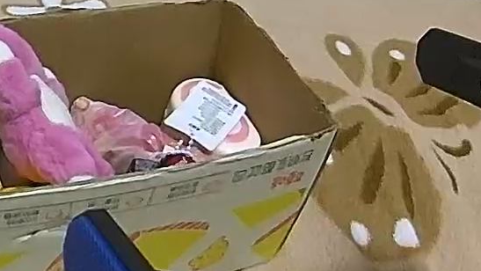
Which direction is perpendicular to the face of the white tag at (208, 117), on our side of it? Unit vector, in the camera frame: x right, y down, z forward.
[0.28, -0.70, -0.65]
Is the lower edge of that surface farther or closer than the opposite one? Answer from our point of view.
Closer.
